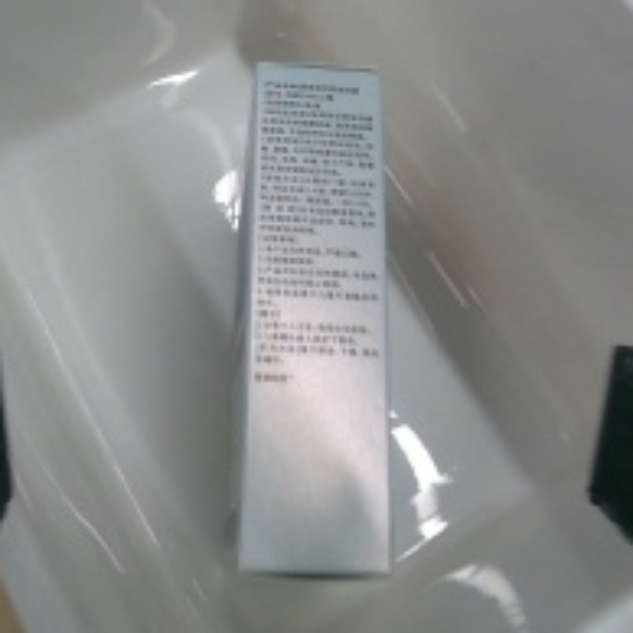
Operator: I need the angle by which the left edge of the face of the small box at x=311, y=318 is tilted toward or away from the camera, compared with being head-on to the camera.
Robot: 7 degrees toward the camera.
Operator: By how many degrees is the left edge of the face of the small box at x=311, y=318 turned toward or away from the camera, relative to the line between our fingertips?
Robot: 1 degree toward the camera.
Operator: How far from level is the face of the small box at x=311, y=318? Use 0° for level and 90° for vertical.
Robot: 1 degree.
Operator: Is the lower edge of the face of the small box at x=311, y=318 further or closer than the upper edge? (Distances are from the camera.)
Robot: Closer.
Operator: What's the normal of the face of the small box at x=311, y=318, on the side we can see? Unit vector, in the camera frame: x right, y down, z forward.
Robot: [0.12, -0.33, -0.93]
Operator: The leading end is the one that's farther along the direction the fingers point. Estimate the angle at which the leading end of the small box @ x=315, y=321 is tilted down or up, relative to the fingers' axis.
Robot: 54 degrees up.
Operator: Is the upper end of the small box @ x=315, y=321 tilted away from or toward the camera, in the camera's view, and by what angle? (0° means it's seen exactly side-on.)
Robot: 22 degrees away from the camera.
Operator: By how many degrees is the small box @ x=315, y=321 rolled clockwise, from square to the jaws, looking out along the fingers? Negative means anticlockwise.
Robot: 4
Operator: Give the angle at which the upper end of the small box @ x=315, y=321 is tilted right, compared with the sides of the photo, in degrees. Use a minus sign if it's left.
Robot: 2
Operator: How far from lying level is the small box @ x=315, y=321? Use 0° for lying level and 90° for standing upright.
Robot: 1 degree.
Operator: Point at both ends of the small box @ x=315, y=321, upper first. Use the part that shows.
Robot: x=322, y=62 and x=307, y=575
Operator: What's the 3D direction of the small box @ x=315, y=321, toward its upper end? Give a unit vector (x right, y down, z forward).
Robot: [0.03, -0.94, 0.34]
